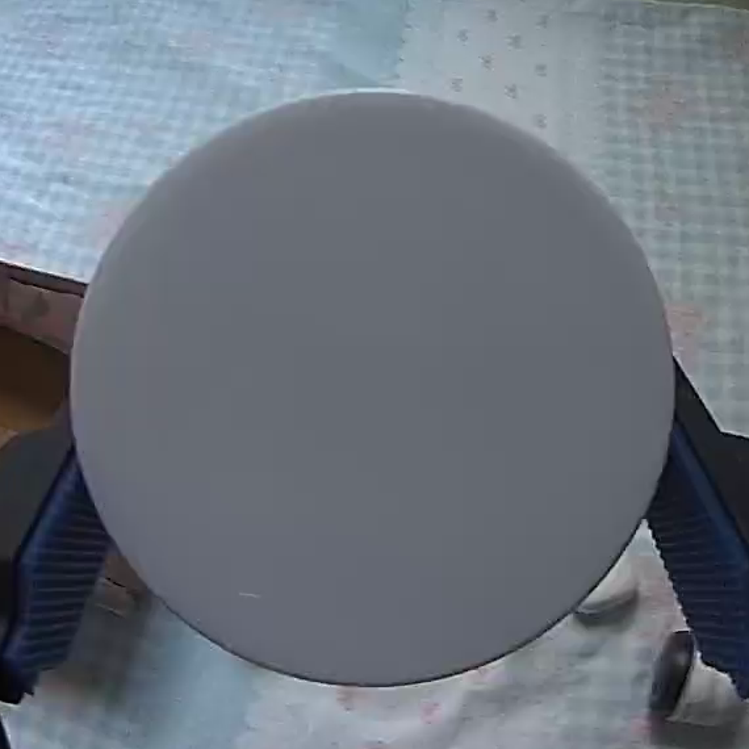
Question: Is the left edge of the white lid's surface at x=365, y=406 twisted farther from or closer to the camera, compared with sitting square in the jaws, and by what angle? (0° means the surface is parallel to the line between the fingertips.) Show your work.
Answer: Normal (right, down, forward): (-0.04, -0.01, -1.00)
Line between the fingertips: (1.00, 0.00, 0.00)
Result: farther from the camera by 2°

